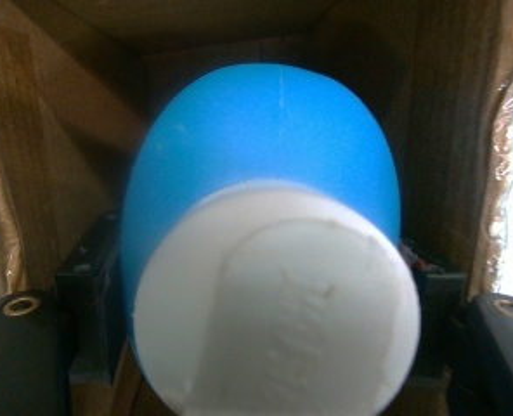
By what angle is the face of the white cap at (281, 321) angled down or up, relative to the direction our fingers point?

up by 10 degrees

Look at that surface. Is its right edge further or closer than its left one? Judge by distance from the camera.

further

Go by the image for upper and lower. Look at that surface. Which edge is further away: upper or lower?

the lower edge

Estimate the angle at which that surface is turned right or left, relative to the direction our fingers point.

left by 2 degrees

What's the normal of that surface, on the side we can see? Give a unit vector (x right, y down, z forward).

x=0.10, y=0.13, z=-0.99

